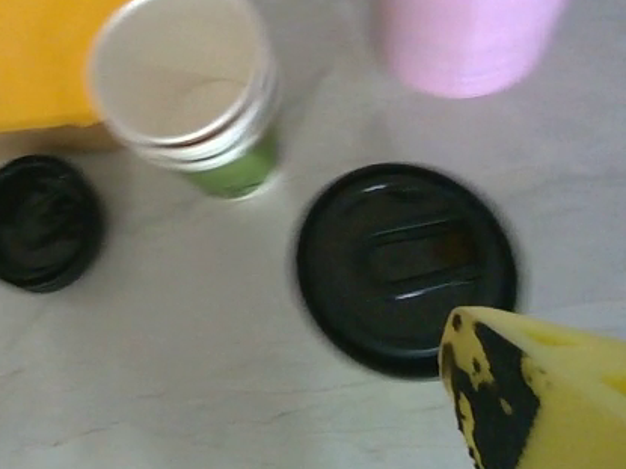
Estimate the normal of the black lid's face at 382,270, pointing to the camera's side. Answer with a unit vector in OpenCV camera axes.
(-0.13, -0.16, -0.98)
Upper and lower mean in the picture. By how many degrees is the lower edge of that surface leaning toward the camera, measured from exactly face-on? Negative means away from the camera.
6
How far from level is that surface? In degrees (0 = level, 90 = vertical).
4°
